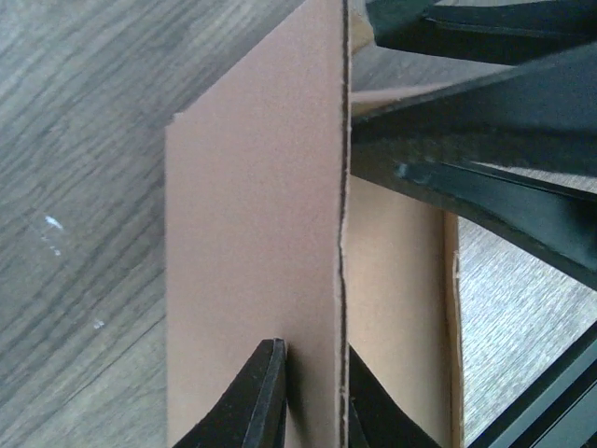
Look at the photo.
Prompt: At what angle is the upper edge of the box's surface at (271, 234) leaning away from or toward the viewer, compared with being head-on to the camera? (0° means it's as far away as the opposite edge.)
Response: 2° toward

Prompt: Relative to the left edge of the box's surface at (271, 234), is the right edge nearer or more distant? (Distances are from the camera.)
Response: Nearer

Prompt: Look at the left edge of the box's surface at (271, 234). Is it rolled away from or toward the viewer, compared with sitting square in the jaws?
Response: Away

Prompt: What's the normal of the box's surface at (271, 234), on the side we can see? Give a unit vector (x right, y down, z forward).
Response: (-0.86, 0.00, -0.51)

